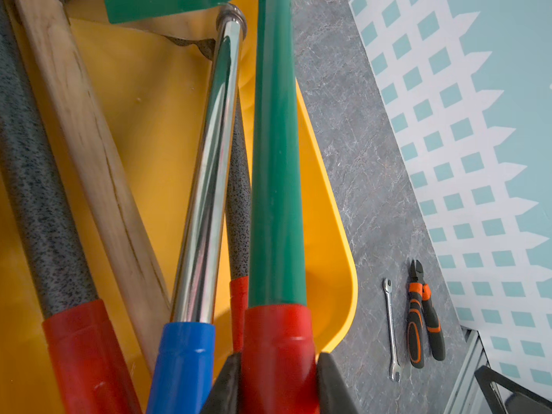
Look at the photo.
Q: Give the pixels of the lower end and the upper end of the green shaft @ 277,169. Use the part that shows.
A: 277,306 and 276,0
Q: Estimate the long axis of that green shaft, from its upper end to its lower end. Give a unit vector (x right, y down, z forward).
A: (0.00, 0.88, -0.47)
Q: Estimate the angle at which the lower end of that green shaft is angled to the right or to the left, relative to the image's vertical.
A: 0°
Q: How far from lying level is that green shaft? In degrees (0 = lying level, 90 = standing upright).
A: 9°
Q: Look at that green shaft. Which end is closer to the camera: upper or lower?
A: Lower
